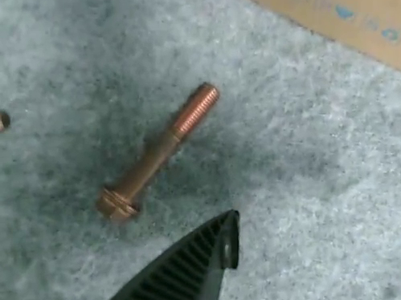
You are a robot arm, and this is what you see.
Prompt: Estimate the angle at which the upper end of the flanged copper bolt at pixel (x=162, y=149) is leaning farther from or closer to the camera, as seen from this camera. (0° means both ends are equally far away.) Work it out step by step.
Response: Ends: upper (x=214, y=87); lower (x=106, y=216)
Axis, lower to upper (right, down, forward): x=0.61, y=-0.78, z=0.14
Result: 5° farther

